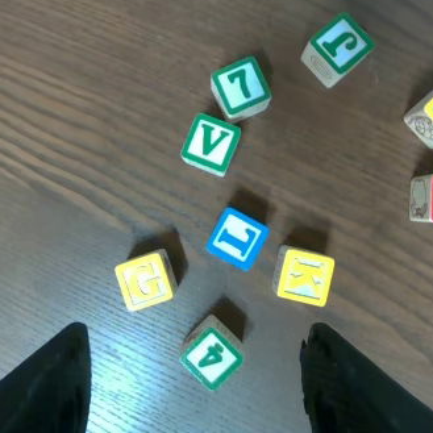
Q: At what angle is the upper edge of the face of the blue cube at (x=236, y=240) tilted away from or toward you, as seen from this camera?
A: 4 degrees toward me
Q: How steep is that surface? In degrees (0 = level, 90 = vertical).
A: 0 degrees
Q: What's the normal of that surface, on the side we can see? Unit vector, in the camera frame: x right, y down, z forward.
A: [-0.01, 0.01, -1.00]
